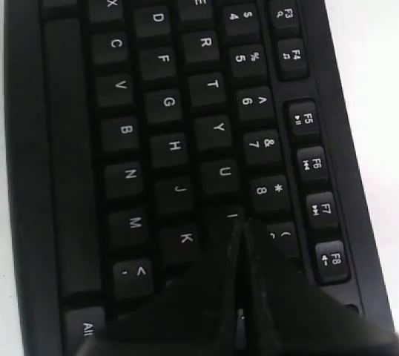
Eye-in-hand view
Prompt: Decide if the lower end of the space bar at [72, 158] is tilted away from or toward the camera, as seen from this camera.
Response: Toward.

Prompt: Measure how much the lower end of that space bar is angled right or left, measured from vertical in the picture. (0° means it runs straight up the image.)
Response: 4° right.

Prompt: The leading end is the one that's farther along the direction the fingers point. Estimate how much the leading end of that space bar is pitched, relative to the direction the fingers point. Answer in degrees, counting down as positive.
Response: -60

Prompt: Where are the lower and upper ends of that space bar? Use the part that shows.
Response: [80, 294] and [62, 18]

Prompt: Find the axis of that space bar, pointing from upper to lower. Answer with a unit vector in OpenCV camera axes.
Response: (0.12, 0.98, -0.14)

